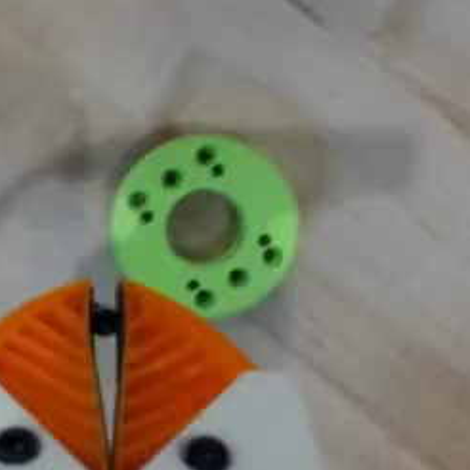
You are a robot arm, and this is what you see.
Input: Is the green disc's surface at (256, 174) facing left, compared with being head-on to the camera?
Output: No.
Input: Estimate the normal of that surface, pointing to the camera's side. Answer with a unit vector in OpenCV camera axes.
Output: x=0.17, y=0.11, z=-0.98
